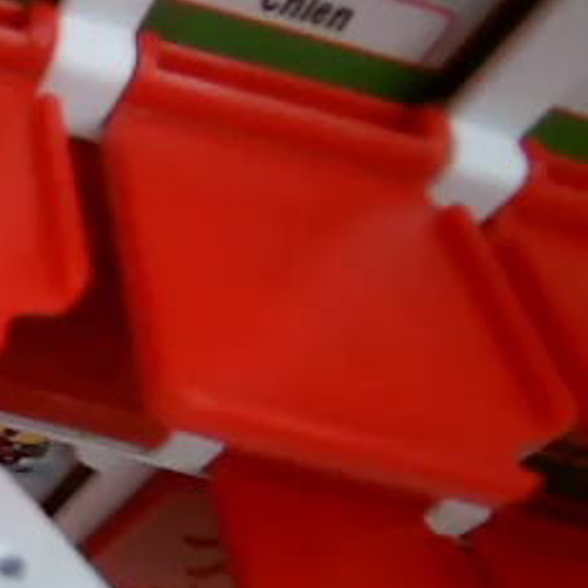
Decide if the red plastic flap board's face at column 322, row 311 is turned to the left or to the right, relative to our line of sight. to the right
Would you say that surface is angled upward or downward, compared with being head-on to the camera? upward
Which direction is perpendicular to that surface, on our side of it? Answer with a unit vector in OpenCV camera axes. (0.53, -0.68, -0.50)
